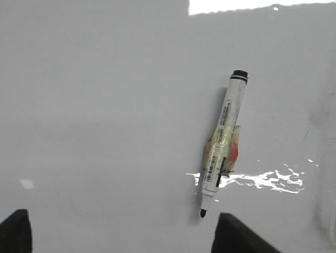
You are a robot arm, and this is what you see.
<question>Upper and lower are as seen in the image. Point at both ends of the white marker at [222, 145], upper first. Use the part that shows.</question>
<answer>[241, 70] and [203, 217]</answer>
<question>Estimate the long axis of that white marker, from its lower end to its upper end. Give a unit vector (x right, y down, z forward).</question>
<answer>(0.25, -0.96, 0.09)</answer>
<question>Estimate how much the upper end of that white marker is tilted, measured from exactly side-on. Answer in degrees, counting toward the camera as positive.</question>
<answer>-4</answer>
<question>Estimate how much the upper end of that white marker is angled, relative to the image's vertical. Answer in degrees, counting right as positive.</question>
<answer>15</answer>
